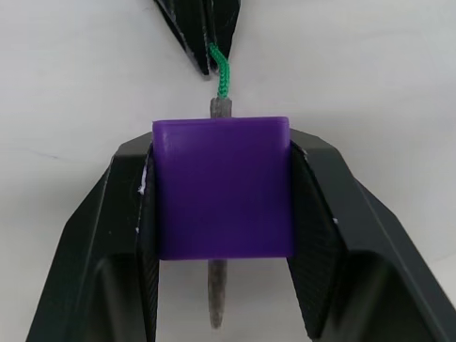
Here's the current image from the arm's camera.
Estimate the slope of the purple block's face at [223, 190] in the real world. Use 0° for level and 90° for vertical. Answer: 9 degrees
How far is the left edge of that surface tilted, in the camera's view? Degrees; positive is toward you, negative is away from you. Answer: 5
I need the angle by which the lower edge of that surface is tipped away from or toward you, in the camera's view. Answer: away by 7 degrees
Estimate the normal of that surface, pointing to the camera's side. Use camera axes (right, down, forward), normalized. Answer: x=0.09, y=0.07, z=-0.99
